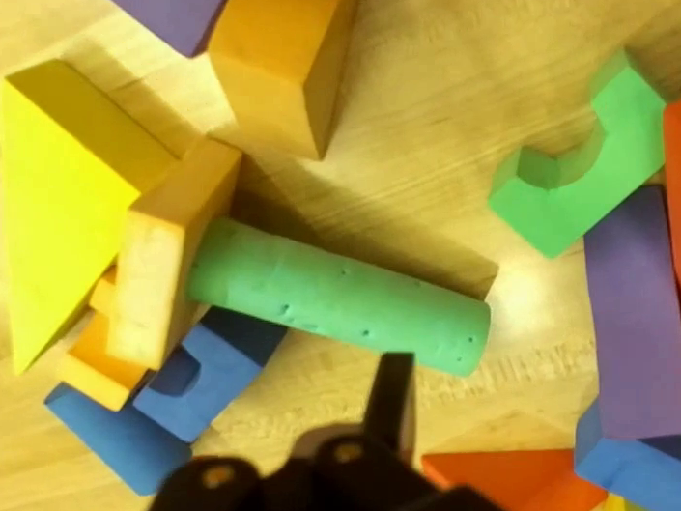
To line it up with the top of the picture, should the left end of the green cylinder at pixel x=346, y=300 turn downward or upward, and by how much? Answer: Turn it 16° downward
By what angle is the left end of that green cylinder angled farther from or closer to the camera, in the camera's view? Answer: 0°
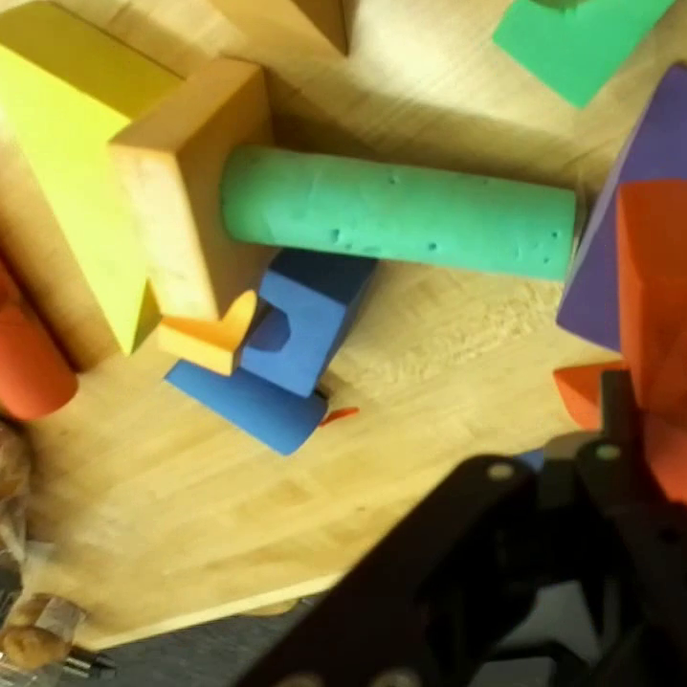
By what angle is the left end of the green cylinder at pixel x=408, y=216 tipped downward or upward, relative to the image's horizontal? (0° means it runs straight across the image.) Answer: 8° upward
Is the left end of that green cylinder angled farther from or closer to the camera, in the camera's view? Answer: Farther from the camera
